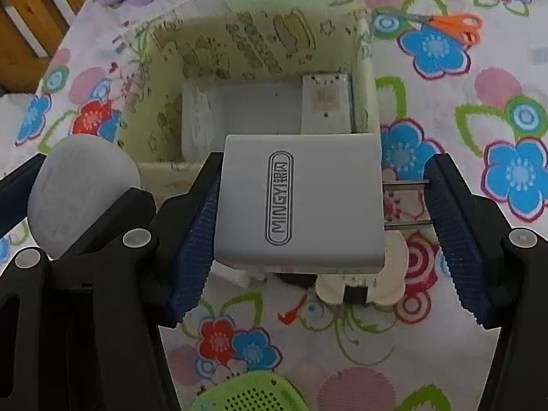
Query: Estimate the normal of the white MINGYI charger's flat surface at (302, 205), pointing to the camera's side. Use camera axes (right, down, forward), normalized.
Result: [-0.20, -0.27, -0.94]
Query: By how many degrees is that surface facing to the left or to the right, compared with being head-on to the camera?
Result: left by 8°
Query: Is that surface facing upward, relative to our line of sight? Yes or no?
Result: yes
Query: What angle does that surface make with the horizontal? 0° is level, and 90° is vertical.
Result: 5°
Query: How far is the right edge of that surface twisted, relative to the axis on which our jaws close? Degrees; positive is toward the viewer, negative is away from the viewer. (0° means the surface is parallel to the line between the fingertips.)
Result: 4
